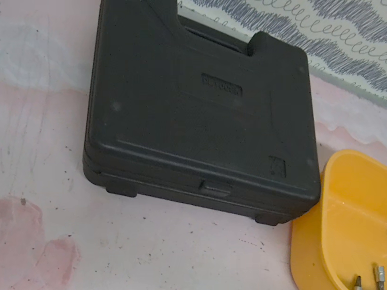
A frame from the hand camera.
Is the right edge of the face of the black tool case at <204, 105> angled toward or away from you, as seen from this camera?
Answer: Away
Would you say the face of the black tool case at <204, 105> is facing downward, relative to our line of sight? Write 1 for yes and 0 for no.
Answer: 0
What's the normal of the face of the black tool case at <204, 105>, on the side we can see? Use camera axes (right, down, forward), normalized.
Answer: [0.38, -0.55, -0.75]
